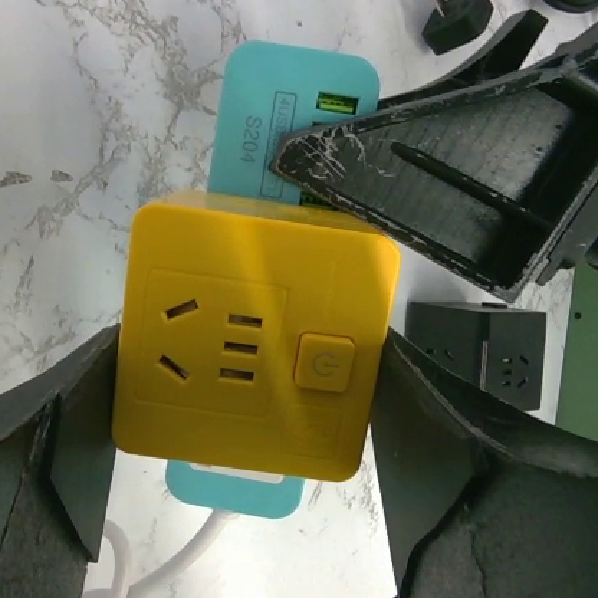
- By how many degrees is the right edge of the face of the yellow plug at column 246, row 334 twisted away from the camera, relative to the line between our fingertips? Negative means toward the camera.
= 0
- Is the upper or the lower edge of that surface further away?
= lower
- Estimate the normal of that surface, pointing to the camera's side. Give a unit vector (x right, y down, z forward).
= [0.08, 0.22, -0.97]
